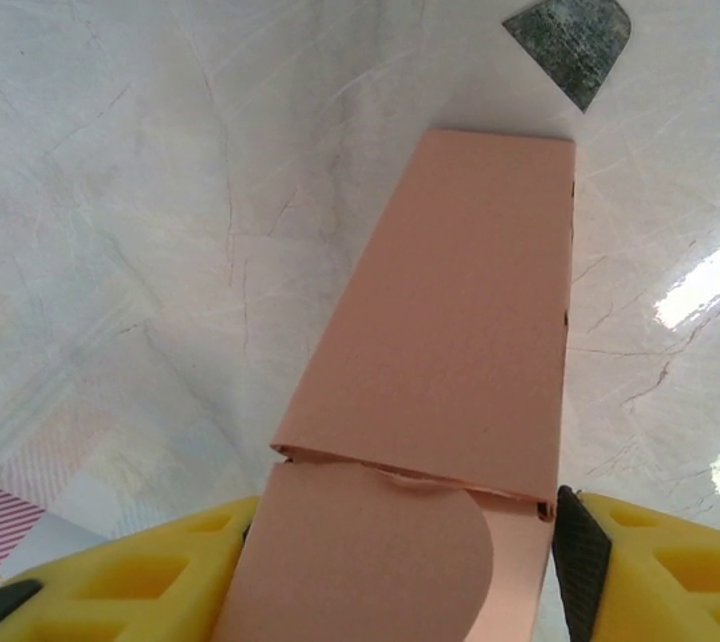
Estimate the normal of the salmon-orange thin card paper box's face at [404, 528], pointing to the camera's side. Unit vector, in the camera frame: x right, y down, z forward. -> [-0.15, -0.65, -0.75]
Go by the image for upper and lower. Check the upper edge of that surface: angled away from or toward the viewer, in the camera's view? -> away from the viewer
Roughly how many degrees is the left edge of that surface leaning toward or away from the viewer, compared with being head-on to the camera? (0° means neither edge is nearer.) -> 6 degrees away from the viewer
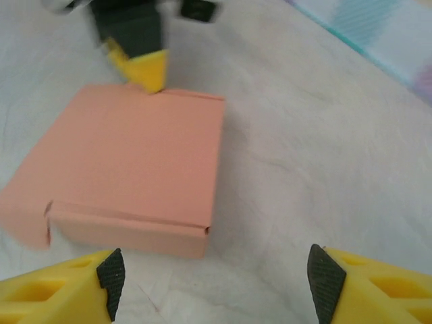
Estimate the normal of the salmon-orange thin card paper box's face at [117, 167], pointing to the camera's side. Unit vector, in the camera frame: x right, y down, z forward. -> [0.12, -0.63, -0.77]
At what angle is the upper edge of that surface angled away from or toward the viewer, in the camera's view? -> 38 degrees away from the viewer
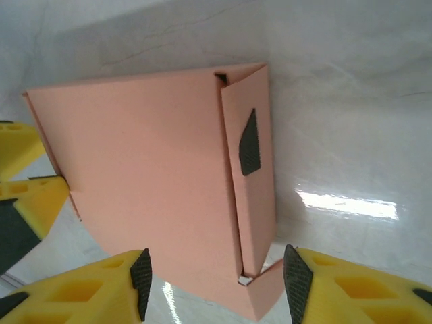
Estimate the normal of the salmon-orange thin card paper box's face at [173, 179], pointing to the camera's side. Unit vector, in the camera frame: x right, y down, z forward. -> [-0.49, 0.41, -0.76]
